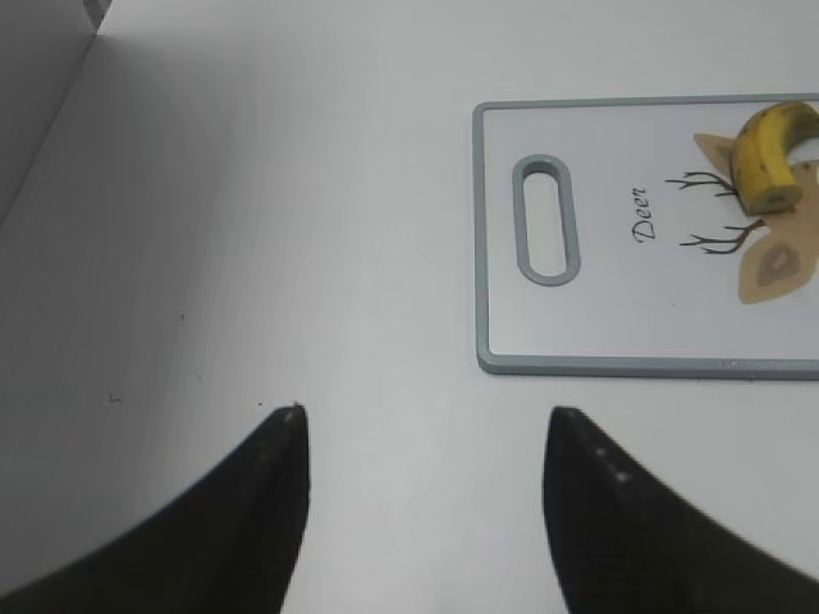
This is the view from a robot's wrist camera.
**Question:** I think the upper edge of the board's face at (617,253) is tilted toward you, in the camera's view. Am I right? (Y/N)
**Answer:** N

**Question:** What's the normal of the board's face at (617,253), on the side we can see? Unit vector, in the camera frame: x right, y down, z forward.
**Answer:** (-0.08, -0.49, -0.87)

